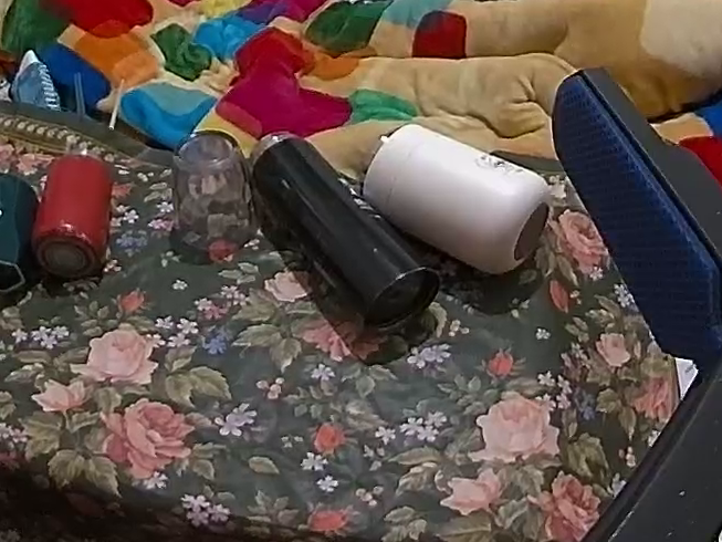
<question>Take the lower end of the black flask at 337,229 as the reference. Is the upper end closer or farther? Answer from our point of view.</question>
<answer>farther</answer>
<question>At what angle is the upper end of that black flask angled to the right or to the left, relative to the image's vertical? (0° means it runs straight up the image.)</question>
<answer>40 degrees to the left</answer>
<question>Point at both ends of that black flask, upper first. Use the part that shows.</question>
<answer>264,138 and 413,317</answer>
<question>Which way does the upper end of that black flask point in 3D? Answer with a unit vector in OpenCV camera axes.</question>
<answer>x=-0.50, y=-0.64, z=0.58</answer>
